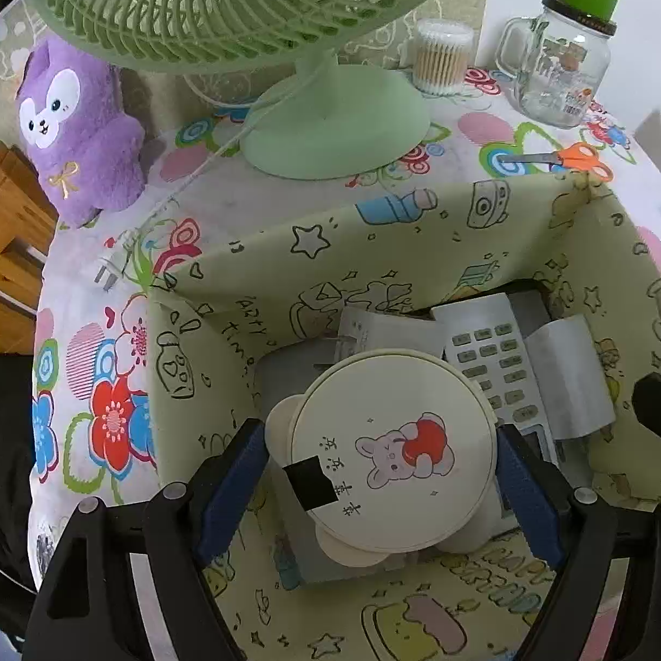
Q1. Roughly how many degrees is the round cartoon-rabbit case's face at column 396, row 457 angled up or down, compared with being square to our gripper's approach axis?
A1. up by 31 degrees

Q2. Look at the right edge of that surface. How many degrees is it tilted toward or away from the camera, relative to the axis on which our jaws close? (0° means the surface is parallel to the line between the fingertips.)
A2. toward by 2 degrees

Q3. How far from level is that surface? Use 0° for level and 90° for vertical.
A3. 2 degrees

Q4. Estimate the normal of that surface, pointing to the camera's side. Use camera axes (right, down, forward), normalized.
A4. x=-0.15, y=-0.28, z=-0.95

